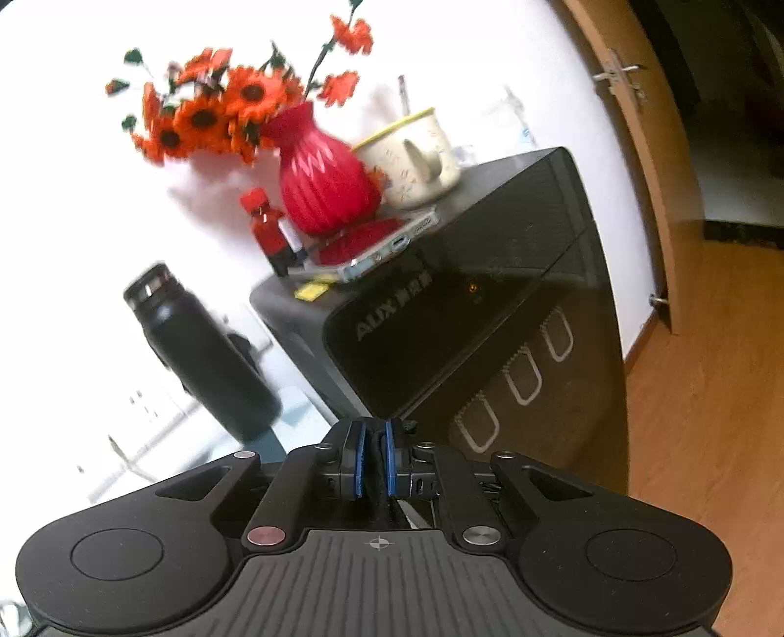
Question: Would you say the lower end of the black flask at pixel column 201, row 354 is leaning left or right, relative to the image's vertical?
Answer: right

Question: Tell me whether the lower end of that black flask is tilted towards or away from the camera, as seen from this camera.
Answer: away from the camera

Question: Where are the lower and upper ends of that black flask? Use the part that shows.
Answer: column 267, row 429 and column 141, row 275

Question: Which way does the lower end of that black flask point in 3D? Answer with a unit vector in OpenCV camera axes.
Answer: [0.49, 0.78, 0.38]

